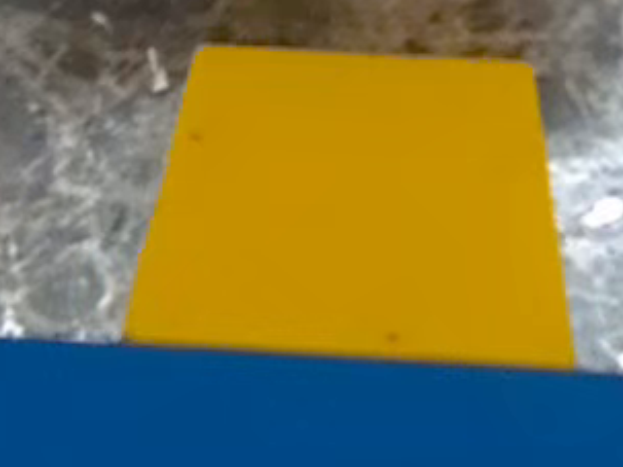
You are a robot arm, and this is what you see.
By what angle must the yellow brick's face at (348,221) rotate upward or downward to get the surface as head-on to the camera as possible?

Turn it down by 51 degrees.

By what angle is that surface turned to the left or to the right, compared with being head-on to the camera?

Right by 3 degrees.

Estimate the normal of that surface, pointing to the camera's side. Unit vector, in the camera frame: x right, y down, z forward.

[0.02, -0.78, -0.63]

